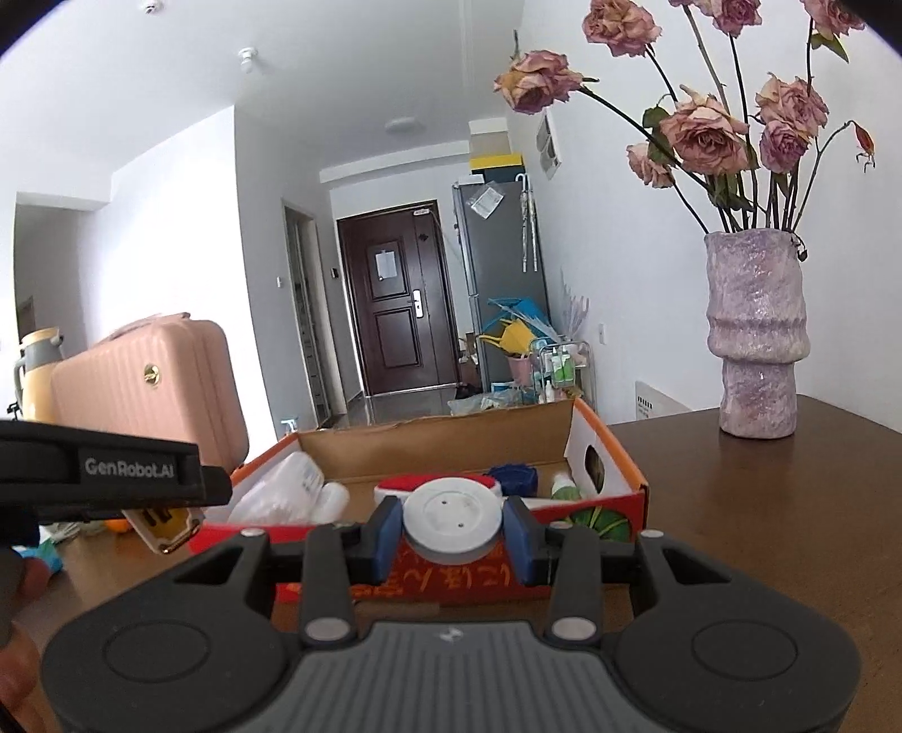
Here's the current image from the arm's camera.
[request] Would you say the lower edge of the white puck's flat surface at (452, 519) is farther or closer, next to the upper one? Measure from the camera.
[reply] Closer.
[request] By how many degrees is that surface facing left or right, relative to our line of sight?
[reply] 3 deg left.
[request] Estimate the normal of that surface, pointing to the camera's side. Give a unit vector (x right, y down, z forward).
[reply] [-0.04, -0.87, -0.49]
